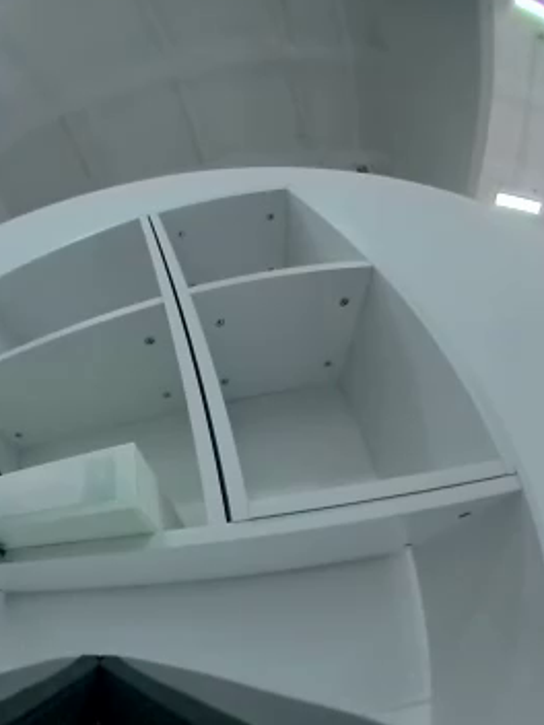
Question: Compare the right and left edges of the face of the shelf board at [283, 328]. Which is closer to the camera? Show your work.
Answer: Normal (right, down, forward): (0.30, 0.69, -0.66)
Result: the left edge

